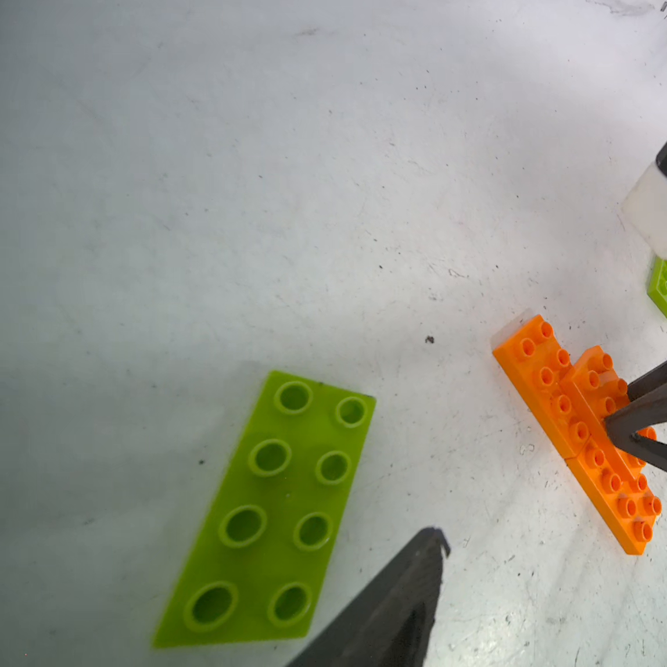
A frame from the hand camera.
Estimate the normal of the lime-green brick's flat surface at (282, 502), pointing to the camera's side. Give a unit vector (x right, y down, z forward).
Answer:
(0.22, -0.31, -0.93)
